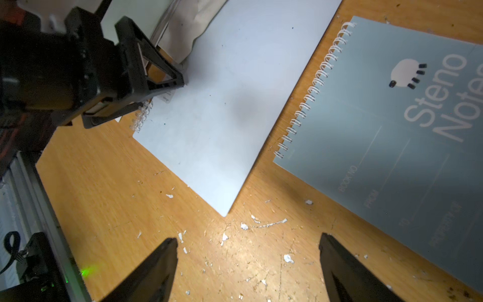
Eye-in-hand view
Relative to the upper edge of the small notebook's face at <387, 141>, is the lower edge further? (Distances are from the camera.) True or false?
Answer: false
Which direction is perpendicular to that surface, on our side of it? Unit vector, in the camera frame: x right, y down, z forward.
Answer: [-0.36, -0.16, -0.92]
